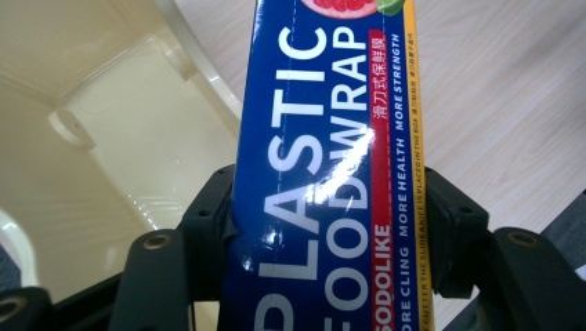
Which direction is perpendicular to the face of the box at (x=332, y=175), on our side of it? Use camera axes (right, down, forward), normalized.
x=0.00, y=-0.29, z=-0.96
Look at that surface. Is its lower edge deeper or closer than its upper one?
closer
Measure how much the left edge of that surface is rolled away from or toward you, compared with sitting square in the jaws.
0 degrees
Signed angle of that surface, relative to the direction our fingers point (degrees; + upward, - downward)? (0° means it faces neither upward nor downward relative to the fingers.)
34
